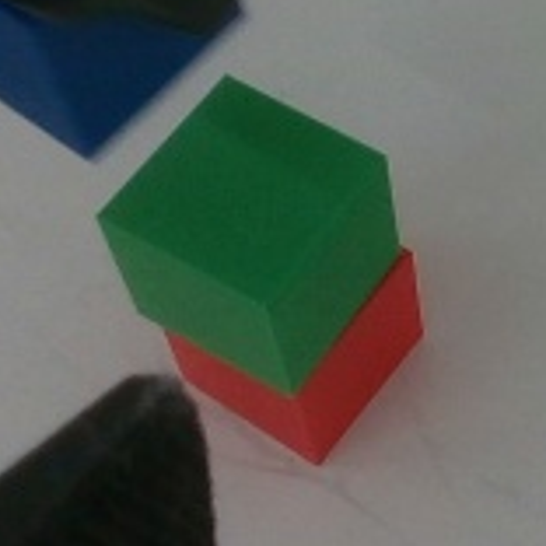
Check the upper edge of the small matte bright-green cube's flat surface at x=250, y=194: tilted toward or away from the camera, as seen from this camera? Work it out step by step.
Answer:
Normal (right, down, forward): [-0.12, -0.45, -0.89]
Result: away
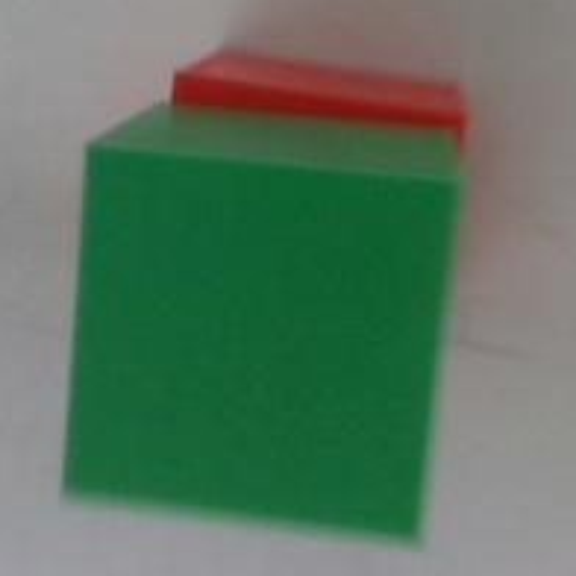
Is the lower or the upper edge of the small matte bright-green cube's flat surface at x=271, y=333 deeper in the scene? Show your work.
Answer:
Normal (right, down, forward): [-0.05, 0.32, -0.95]
Result: lower
